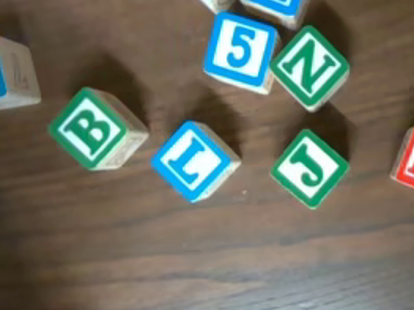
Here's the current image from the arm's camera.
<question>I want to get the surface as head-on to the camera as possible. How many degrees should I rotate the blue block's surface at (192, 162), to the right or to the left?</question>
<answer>Turn it right by 16°.</answer>
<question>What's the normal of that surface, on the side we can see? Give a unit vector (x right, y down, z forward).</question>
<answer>(-0.26, 0.00, -0.97)</answer>
